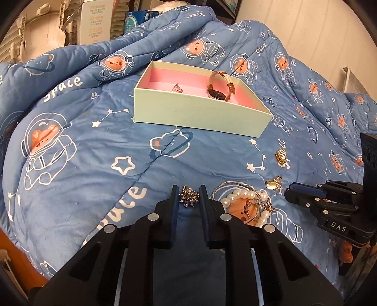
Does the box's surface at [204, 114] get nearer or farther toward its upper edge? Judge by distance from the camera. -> Nearer
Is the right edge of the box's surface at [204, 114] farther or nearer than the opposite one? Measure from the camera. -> Farther
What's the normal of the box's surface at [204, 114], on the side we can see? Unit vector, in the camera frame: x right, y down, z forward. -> x=0.08, y=0.74, z=-0.66
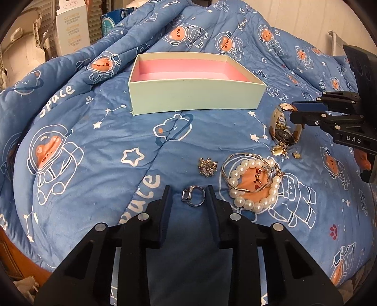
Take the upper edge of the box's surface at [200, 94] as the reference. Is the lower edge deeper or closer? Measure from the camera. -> Deeper
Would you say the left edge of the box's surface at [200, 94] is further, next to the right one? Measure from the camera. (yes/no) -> No
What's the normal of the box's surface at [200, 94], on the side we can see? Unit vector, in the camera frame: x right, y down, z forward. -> x=0.21, y=0.77, z=-0.60
